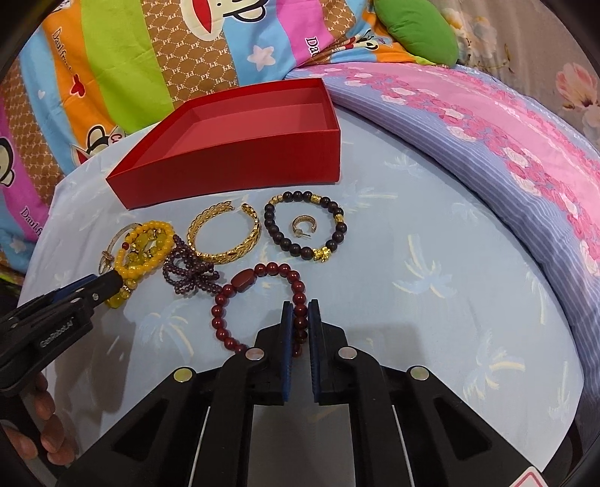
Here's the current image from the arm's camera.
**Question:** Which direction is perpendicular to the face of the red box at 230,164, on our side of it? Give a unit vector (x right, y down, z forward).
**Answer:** [0.00, 0.80, -0.60]

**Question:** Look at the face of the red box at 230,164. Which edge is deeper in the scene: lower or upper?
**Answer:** lower

